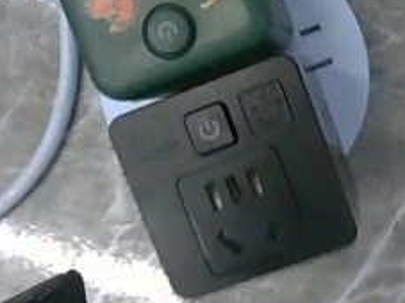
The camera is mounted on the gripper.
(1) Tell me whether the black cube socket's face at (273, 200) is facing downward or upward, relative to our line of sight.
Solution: down
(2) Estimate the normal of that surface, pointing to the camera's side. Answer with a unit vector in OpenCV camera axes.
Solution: [-0.23, 0.11, -0.97]
